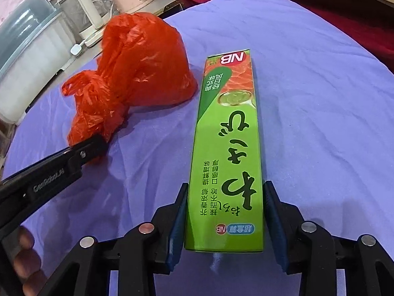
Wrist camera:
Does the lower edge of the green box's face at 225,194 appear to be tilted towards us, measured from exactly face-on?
Yes
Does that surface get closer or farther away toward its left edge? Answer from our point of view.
Farther away
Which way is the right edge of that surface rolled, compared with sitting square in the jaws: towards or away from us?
Towards
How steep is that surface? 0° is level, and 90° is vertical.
4°
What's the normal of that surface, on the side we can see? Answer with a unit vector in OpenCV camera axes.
[-0.28, -0.50, -0.82]
